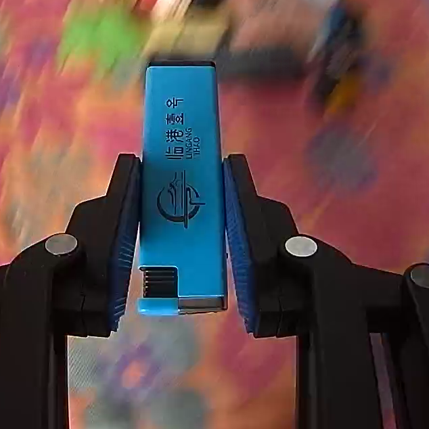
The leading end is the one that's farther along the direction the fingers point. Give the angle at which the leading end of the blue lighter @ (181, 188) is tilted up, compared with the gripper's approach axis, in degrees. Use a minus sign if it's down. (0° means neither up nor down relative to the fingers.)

32

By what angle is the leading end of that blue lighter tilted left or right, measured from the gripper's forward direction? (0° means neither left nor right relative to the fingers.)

0°

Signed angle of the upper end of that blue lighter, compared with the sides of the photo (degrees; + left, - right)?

0

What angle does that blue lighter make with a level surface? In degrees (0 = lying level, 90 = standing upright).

2°

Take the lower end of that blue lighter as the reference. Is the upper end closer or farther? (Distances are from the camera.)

farther

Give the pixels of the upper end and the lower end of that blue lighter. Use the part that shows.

(181, 61) and (181, 315)

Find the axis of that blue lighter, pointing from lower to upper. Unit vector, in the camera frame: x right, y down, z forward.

(-0.04, -0.93, 0.36)

